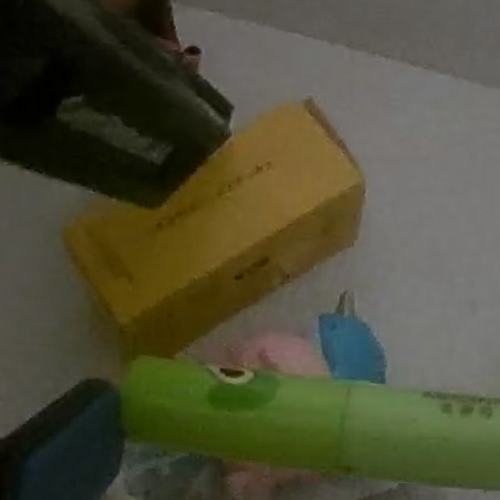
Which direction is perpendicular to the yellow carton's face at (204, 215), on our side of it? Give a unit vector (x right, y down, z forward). (-0.04, -0.44, -0.90)
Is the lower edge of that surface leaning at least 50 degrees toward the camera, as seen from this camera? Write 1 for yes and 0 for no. 0
